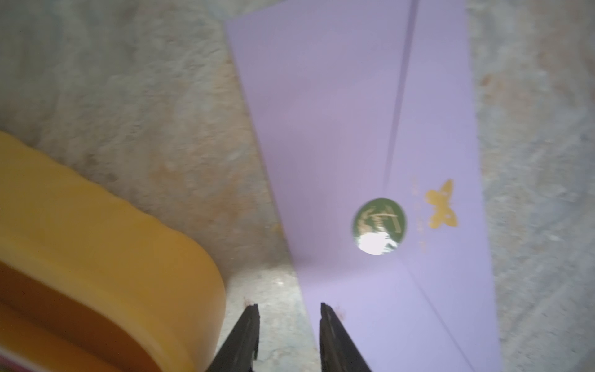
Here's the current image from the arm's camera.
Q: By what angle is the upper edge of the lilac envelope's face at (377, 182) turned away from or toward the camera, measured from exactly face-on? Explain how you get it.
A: Normal (right, down, forward): x=0.03, y=0.18, z=-0.98
Result: toward by 10 degrees
